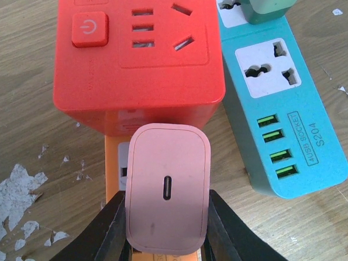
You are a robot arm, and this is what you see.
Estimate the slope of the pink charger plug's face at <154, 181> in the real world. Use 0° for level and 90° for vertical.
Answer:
4°
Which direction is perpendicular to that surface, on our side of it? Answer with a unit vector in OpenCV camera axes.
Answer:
(0.02, -0.07, -1.00)
